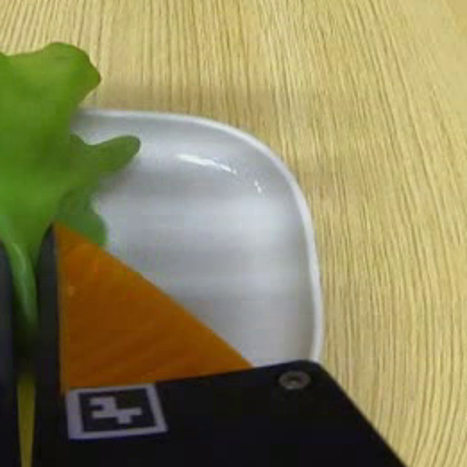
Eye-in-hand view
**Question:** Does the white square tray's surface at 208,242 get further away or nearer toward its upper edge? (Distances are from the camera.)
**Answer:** further away

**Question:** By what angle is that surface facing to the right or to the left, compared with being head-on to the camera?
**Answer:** 15° right

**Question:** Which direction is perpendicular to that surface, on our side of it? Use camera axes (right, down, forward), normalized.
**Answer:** (0.28, -0.34, -0.90)

